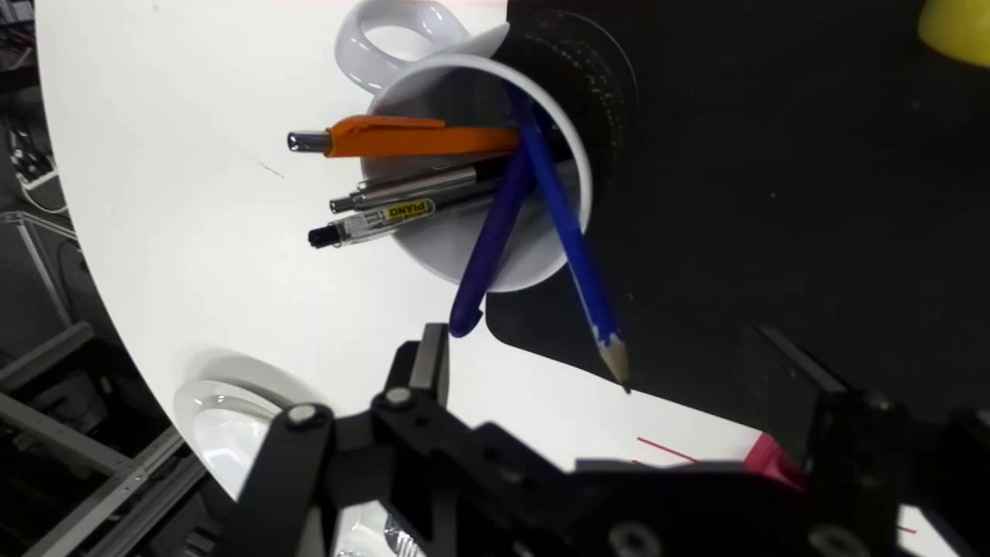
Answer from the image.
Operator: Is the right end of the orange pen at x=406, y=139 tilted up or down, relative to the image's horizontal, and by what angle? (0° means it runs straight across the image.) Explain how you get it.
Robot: Ends: right x=518, y=139; left x=287, y=139
Result: 0°.
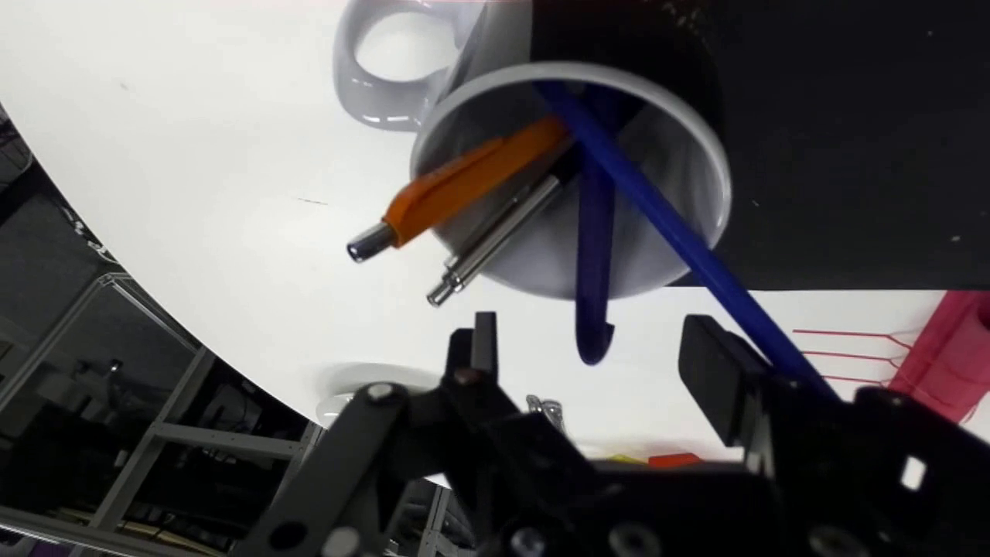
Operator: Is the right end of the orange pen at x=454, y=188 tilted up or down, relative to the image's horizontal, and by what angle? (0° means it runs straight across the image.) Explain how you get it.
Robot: Ends: right x=561, y=121; left x=349, y=254
Result: Up by 32°.
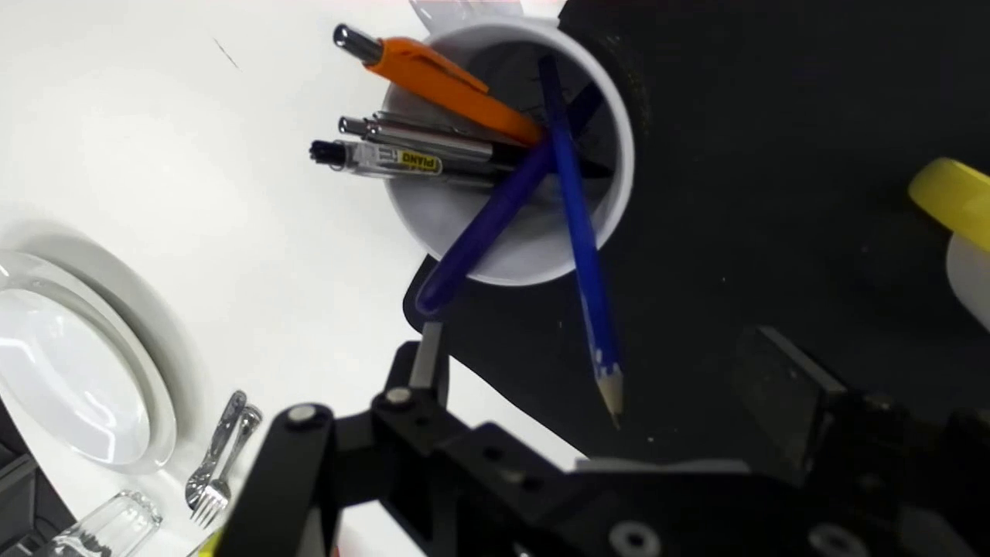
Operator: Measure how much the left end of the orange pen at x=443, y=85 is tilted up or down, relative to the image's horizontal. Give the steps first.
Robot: Ends: left x=335, y=29; right x=542, y=136
Result: Up by 28°.
